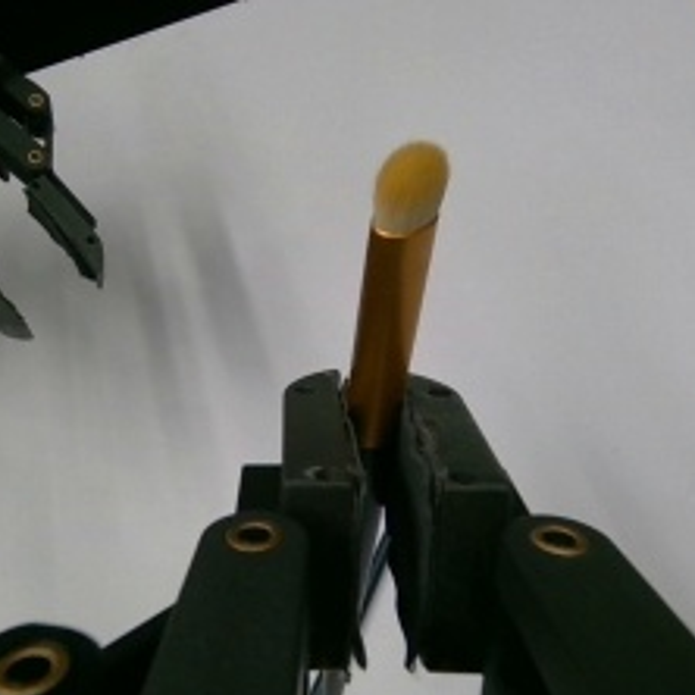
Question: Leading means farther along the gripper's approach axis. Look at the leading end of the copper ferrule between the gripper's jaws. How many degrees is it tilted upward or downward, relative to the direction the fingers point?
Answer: Downward by 70°.

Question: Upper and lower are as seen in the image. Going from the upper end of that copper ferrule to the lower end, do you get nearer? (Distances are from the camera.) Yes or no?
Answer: No.

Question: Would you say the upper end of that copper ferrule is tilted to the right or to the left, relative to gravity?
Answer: To the right.

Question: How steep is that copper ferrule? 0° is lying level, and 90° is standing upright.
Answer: 65°.

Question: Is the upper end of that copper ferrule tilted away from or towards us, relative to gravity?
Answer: Away from us.

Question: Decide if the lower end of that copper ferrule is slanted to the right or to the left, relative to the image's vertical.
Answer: To the left.

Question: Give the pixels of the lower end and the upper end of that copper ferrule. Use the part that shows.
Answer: (367,447) and (406,216)

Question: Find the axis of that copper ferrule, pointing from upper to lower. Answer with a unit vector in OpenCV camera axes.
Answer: x=-0.11, y=0.81, z=0.57

